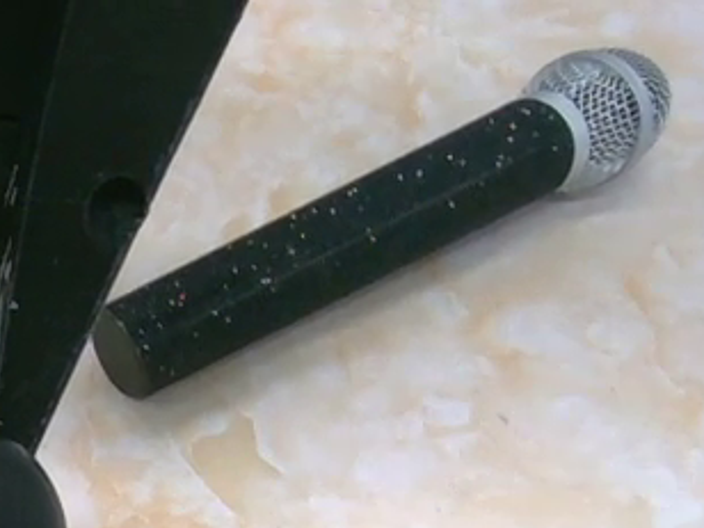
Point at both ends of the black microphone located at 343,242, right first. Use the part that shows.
665,77 and 102,366
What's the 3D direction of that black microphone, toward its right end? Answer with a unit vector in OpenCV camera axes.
[0.74, -0.38, 0.55]
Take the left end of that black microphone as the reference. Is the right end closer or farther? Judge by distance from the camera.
Farther.
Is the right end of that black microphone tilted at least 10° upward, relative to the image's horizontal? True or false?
True.
